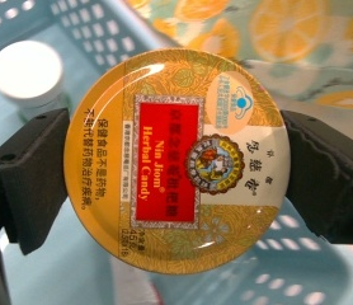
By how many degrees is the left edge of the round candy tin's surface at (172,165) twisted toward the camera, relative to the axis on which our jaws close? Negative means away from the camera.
1
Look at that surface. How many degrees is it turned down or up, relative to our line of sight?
4 deg down.
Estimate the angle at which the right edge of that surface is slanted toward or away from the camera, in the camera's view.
4 deg away.
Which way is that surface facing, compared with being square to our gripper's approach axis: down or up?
Up.
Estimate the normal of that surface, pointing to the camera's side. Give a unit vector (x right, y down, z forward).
[0.09, 0.03, -1.00]
